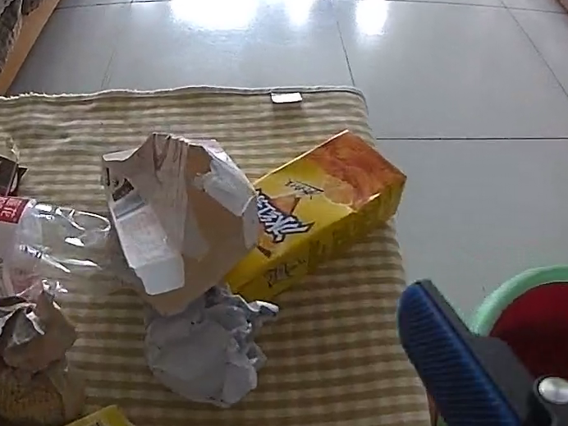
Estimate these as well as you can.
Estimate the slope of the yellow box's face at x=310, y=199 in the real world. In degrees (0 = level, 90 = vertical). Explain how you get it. Normal (right, down, forward): (0.06, -0.63, -0.77)
Up: (0.05, -0.62, -0.78)
Result: 1°
